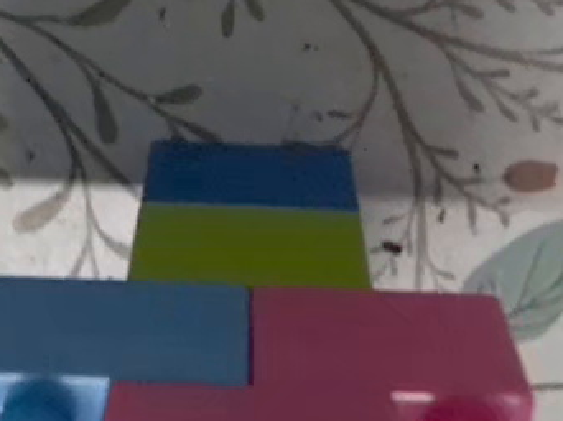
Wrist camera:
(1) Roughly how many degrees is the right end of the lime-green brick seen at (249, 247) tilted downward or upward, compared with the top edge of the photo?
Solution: 2 degrees down
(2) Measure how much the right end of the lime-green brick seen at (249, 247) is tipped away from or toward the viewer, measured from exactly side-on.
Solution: 5 degrees toward
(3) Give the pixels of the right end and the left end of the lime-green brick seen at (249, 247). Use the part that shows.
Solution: (368, 252) and (130, 242)
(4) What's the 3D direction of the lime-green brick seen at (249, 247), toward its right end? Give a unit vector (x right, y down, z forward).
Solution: x=1.00, y=0.03, z=-0.05
